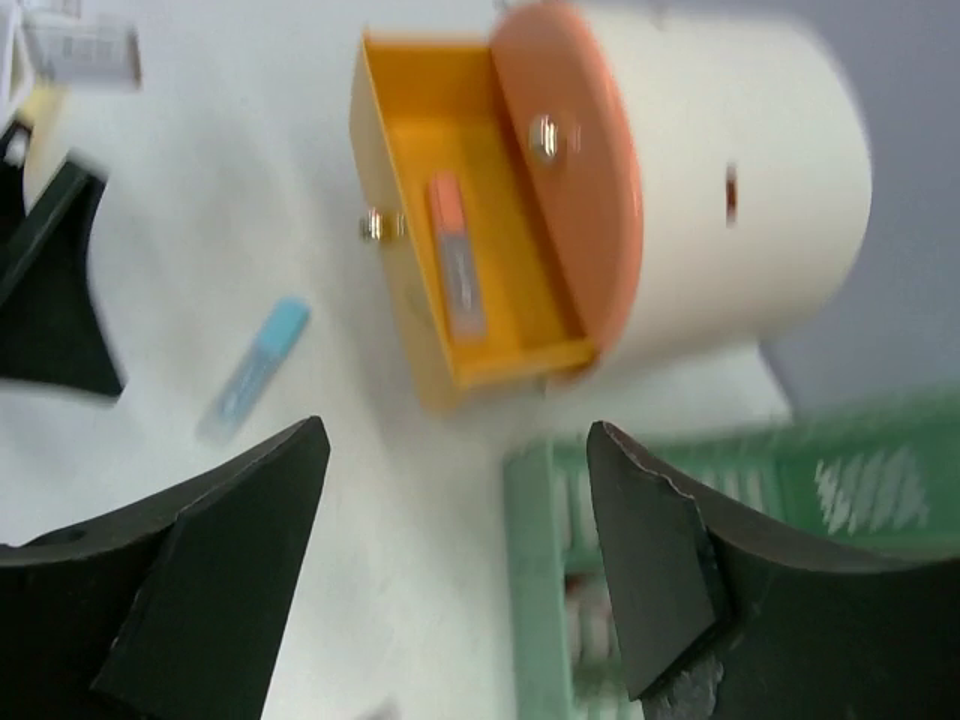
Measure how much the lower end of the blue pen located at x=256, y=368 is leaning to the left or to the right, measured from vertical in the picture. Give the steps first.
Ends: lower x=212, y=440; upper x=299, y=300
Result: 32° left
